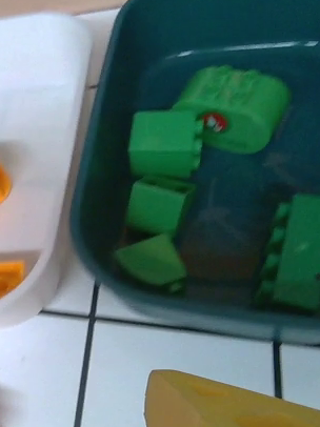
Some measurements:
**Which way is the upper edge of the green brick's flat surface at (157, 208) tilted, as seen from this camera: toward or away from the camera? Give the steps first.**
Normal (right, down, forward): x=-0.21, y=0.20, z=-0.96
Result: toward

